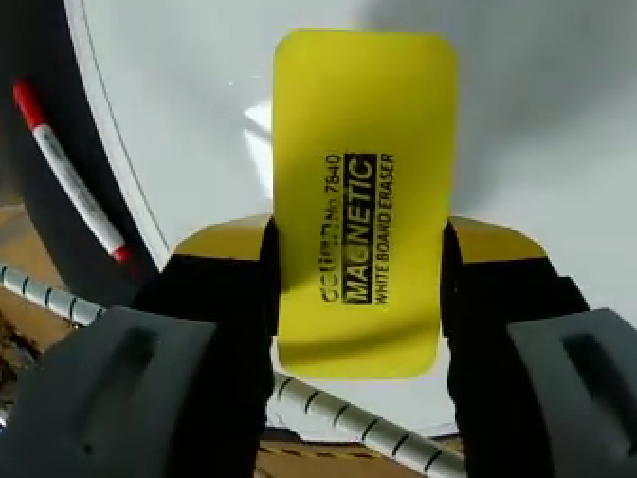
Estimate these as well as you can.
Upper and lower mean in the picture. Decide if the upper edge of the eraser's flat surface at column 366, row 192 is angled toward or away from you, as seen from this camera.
Toward.
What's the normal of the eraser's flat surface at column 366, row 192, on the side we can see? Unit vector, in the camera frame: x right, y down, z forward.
x=-0.10, y=0.33, z=-0.94
